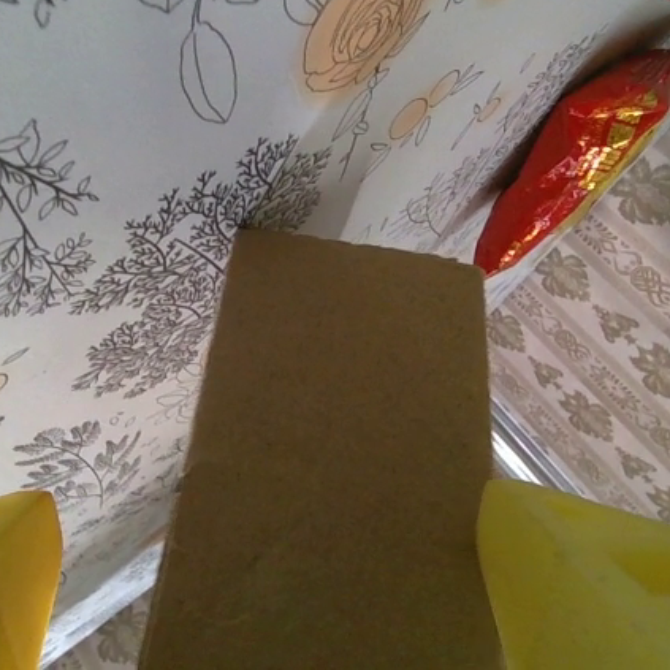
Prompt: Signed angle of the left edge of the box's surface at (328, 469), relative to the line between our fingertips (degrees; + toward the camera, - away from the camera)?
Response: 4

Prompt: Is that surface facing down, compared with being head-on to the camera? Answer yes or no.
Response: No

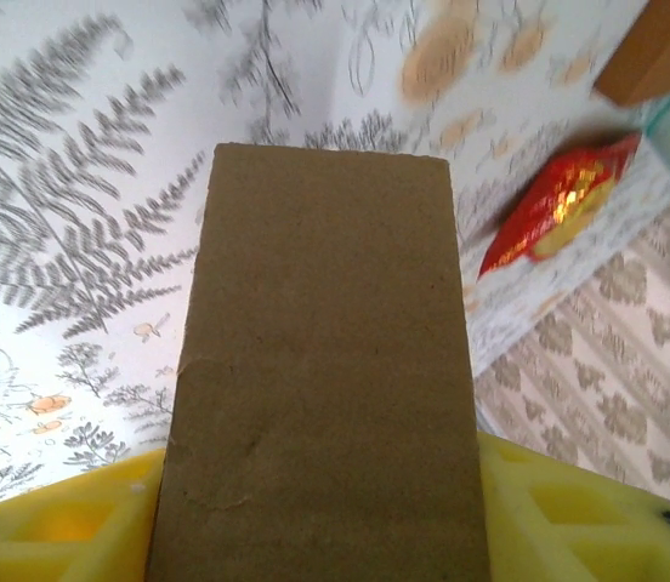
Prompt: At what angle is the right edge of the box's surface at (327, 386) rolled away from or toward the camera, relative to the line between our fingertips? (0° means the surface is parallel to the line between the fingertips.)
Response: Away from the camera by 3 degrees

